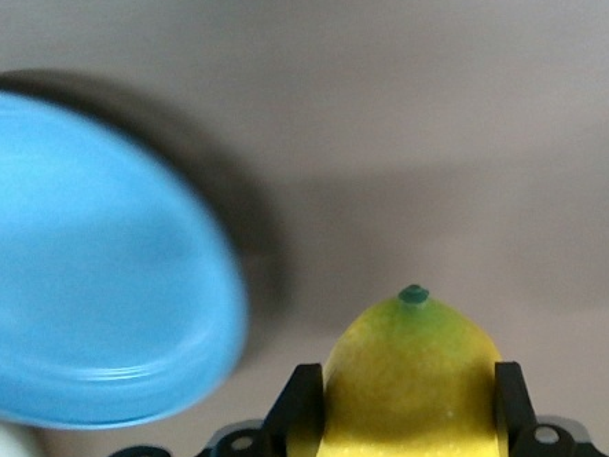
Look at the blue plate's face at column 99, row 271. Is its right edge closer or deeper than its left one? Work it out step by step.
Normal (right, down, forward): [-0.25, 0.50, -0.83]
Result: closer
